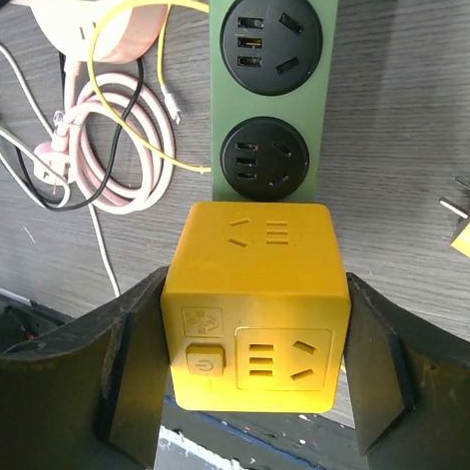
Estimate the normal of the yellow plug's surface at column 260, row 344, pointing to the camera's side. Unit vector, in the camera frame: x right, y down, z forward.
x=-0.07, y=0.48, z=-0.87
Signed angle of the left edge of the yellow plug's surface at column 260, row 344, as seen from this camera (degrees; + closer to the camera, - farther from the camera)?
-1
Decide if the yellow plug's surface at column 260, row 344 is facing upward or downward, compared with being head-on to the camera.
Down.
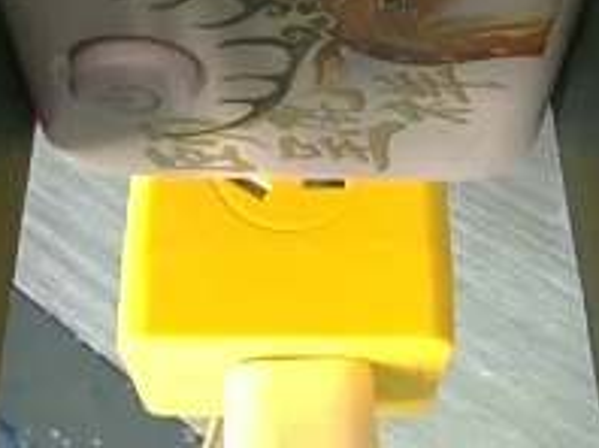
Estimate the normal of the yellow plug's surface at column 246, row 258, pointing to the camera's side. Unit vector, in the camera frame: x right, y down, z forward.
x=0.01, y=-0.10, z=-1.00
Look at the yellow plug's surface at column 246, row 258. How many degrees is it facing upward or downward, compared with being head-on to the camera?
4 deg up.
